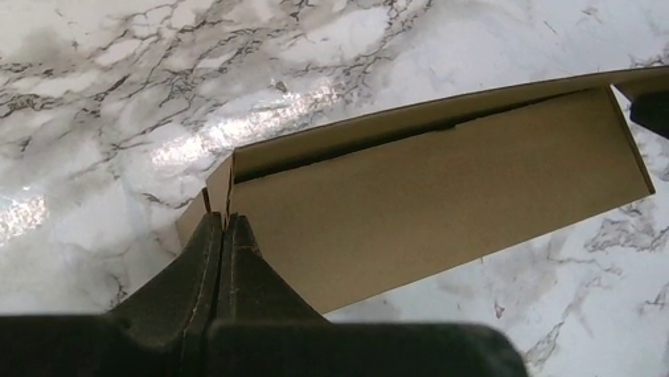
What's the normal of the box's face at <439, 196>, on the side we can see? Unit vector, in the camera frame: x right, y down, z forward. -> (0.36, -0.11, -0.93)
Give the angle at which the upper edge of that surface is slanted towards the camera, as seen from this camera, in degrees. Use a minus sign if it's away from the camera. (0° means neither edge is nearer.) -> -7
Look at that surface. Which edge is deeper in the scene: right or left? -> right
